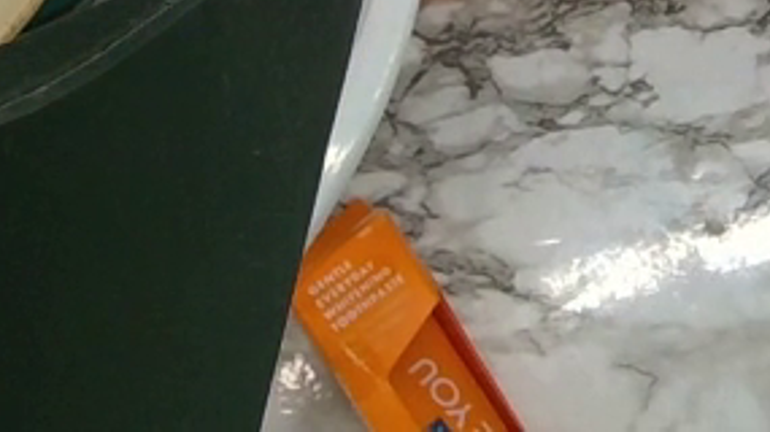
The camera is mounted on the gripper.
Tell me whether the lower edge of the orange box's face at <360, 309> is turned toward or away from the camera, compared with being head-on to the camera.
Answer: Toward the camera.
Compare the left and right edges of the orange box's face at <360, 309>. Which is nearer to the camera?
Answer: The left edge.
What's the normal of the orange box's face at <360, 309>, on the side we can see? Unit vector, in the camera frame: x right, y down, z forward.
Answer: [0.16, -0.25, -0.95]
